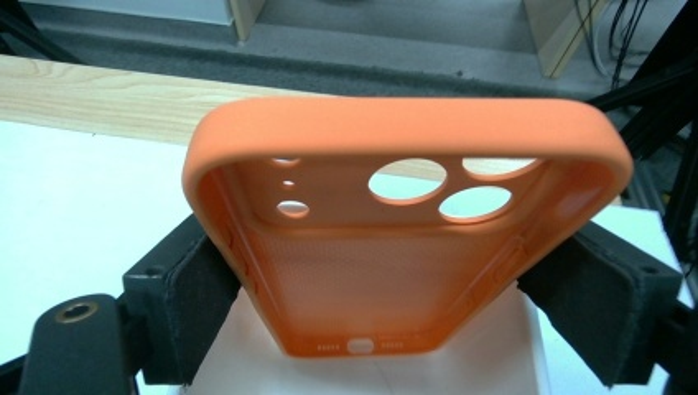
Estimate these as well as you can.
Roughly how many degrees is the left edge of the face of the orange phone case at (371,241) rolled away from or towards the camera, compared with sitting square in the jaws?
Towards the camera by 2 degrees
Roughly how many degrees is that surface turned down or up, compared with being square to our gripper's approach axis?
Down by 35 degrees
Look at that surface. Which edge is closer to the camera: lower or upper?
The upper edge
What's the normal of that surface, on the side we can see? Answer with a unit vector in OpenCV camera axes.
[0.03, 0.80, -0.60]
